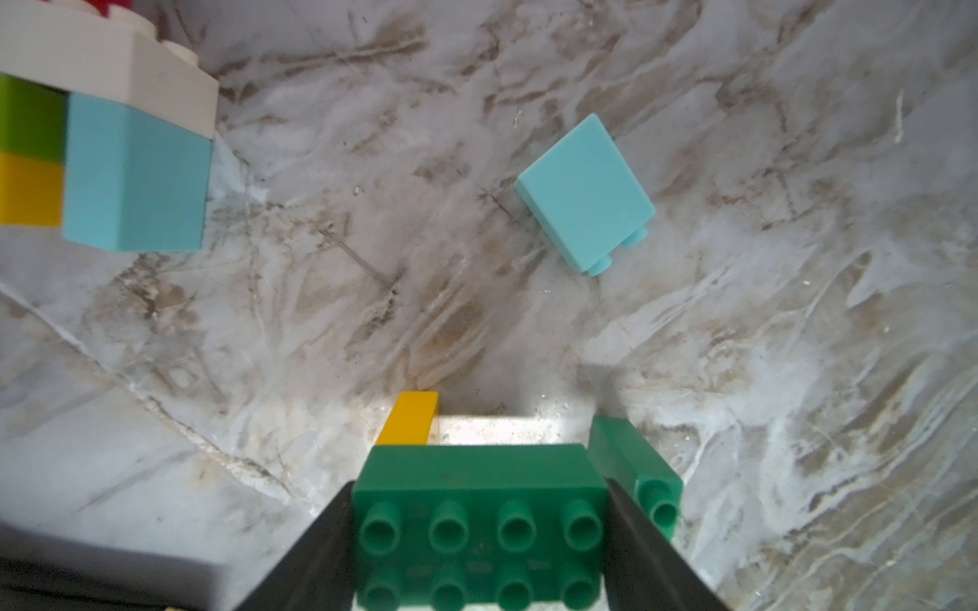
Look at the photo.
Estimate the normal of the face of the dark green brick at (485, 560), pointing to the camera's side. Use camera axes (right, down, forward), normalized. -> x=0.11, y=0.09, z=-0.99
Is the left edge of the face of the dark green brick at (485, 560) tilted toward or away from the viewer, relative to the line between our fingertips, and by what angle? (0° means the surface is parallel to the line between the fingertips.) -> 5° toward
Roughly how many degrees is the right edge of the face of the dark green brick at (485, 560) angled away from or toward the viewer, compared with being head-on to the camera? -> 7° away
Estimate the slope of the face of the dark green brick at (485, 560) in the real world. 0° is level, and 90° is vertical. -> 5°
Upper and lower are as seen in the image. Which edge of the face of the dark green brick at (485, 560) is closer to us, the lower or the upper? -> upper
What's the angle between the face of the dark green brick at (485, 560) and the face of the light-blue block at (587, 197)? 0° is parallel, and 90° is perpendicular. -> 6°
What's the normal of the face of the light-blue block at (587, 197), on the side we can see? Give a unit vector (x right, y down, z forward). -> x=0.04, y=0.17, z=-0.98
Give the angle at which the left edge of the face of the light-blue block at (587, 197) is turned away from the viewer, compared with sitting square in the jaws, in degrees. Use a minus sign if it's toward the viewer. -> -1
